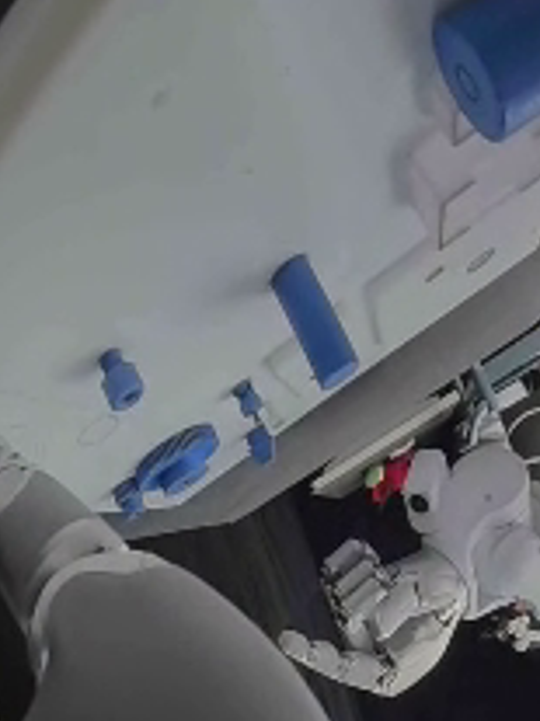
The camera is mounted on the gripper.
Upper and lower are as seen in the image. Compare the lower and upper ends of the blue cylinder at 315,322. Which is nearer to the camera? the lower end
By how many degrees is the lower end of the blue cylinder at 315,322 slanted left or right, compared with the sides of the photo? 27° right
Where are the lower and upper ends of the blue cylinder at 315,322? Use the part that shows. 343,380 and 285,266
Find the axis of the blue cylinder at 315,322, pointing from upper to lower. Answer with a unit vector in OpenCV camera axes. [0.45, 0.80, -0.40]
